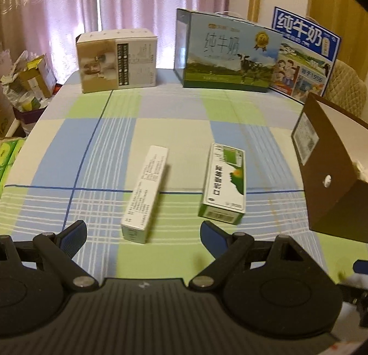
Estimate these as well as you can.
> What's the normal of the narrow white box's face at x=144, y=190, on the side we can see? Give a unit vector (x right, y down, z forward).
(0.15, -0.63, -0.76)
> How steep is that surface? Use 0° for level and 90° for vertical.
0 deg.
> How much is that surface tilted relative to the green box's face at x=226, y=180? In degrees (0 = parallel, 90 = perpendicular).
1 deg.
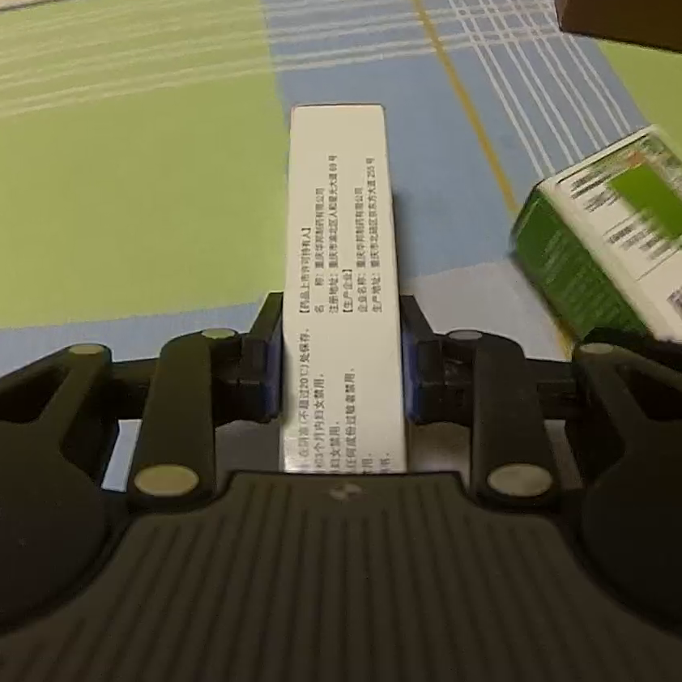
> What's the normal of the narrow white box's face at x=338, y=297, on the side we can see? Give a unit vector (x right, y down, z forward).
(-0.02, -0.30, -0.95)
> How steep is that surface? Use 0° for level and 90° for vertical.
2 deg.
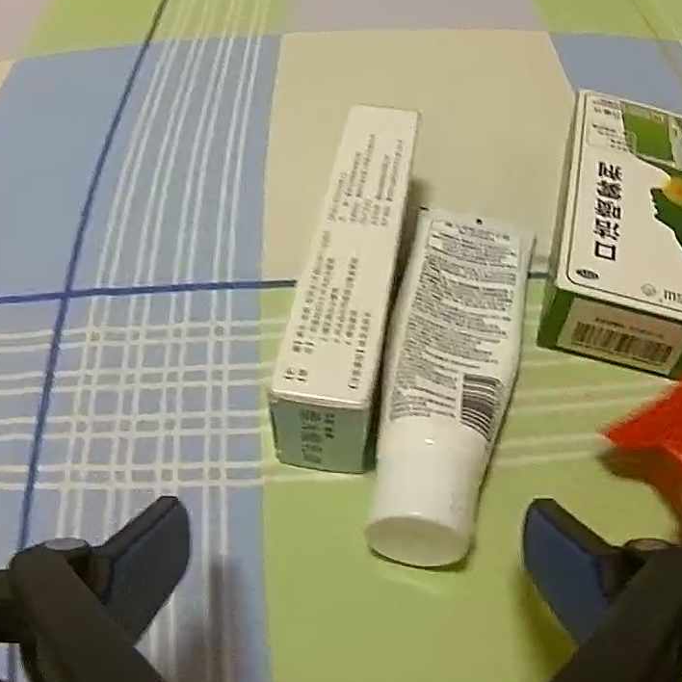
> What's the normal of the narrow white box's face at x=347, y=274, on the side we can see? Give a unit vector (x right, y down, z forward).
(0.00, -0.58, -0.81)
